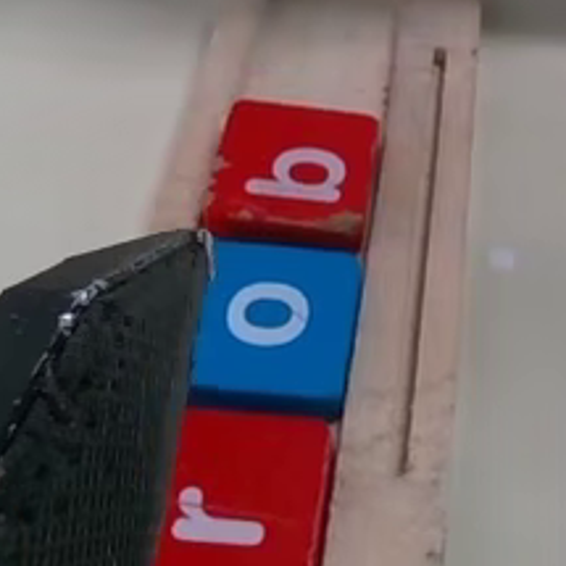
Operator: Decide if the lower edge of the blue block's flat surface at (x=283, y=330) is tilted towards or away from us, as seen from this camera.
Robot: towards
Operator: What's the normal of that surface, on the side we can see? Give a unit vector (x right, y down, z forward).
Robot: x=-0.05, y=-0.60, z=-0.80
